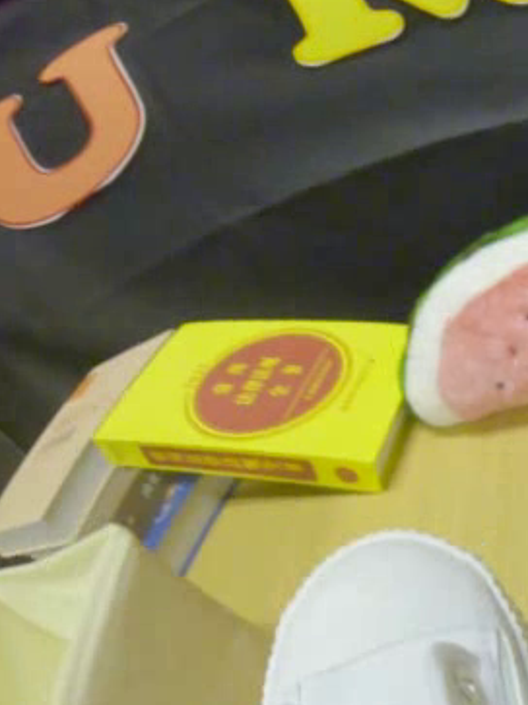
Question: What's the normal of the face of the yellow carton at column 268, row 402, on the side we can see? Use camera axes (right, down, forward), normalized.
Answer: (-0.26, -0.77, -0.58)

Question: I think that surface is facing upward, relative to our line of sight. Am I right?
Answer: yes

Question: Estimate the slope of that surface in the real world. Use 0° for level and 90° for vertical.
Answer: 21°

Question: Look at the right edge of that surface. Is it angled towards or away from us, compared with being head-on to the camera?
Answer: towards

